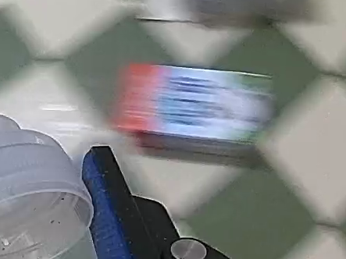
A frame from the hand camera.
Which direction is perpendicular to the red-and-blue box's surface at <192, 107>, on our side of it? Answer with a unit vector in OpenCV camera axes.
[0.00, -0.34, -0.94]

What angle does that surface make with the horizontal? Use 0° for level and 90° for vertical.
1°

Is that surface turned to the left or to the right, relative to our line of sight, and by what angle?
2° to the right

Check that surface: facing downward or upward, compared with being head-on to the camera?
upward

